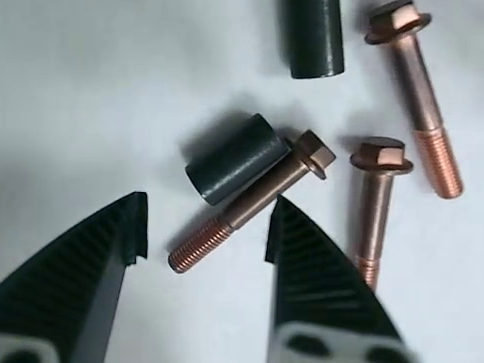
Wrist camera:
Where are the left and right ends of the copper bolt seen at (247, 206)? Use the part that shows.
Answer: (172, 269) and (322, 142)
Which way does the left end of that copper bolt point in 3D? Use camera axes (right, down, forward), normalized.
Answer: [-0.75, 0.65, 0.12]
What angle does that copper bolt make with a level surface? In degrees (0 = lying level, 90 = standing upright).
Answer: 1°
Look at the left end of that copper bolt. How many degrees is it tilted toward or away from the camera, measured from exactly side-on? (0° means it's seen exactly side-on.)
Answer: Away by 9°
